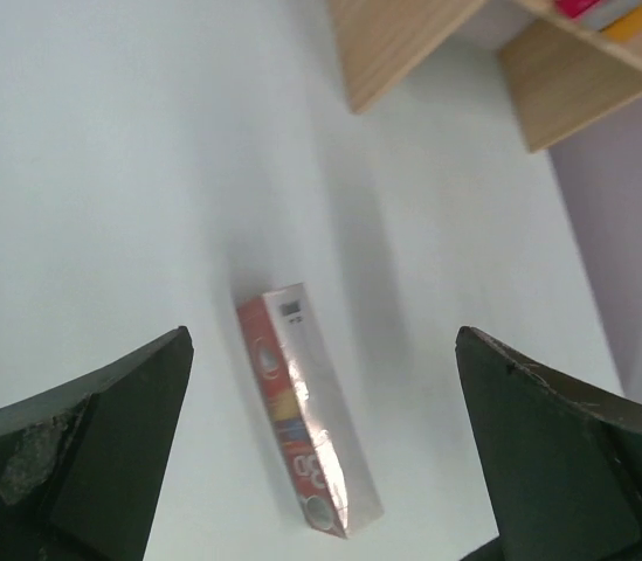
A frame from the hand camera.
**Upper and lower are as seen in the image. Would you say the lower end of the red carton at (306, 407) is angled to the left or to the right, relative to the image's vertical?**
To the right.

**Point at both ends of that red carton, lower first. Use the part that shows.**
(350, 536) and (266, 293)

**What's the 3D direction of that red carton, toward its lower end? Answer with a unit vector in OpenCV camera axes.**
(0.33, 0.94, -0.09)

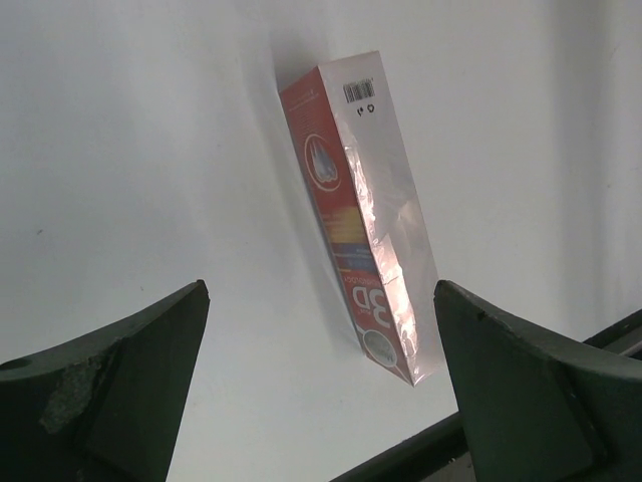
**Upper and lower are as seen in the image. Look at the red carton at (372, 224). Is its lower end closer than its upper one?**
No.

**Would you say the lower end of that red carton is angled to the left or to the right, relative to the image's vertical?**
To the right.

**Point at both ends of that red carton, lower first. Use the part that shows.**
(413, 385) and (329, 62)

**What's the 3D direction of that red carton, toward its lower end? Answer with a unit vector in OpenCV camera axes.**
(0.28, 0.93, 0.24)

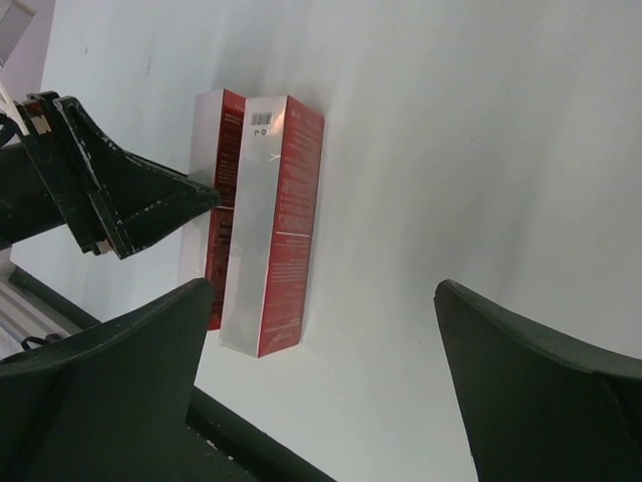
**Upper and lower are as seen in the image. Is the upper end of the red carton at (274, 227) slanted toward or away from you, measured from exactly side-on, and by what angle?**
1 degree away from me.

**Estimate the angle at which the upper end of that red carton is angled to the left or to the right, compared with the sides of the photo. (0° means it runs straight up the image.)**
5 degrees to the right.

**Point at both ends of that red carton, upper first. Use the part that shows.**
(287, 96) and (262, 356)

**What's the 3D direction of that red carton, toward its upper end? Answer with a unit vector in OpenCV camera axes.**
(0.09, -1.00, 0.00)

